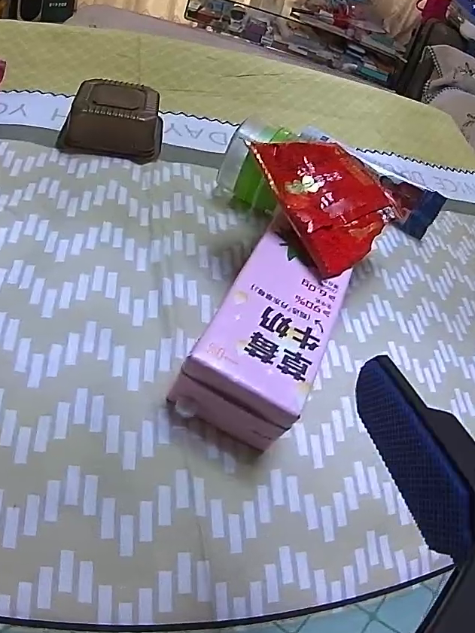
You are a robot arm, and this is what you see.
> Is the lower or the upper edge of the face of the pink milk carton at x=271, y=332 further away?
The upper edge.
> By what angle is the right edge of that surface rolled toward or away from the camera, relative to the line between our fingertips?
10° away from the camera.
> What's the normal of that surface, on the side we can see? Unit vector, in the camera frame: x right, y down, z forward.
x=0.29, y=-0.58, z=-0.76
